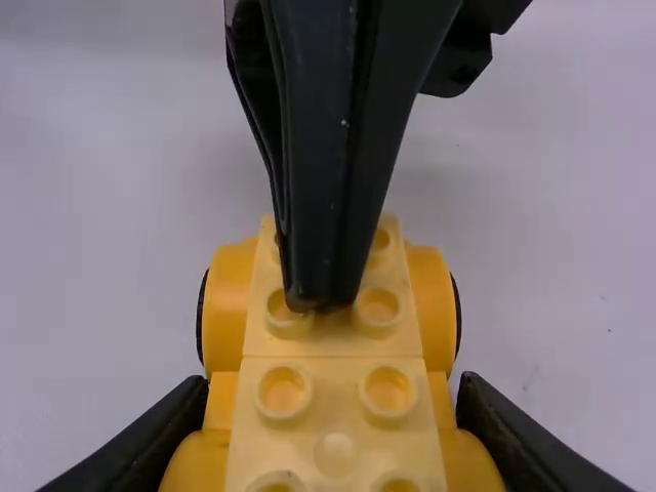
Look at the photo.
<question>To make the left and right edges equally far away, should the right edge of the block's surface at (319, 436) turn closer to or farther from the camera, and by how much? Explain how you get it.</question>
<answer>Normal (right, down, forward): x=0.01, y=-0.65, z=-0.76
Result: 0 degrees</answer>
